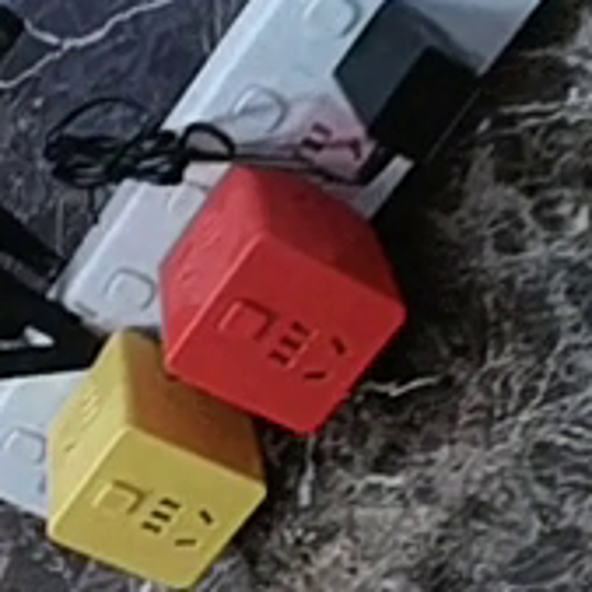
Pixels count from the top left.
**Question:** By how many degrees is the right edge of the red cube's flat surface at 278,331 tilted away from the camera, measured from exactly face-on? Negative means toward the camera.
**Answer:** 4

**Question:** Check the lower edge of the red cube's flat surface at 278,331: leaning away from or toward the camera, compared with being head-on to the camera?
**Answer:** Away

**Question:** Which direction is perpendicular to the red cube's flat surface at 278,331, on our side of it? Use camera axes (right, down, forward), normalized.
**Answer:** (0.08, 0.50, -0.86)

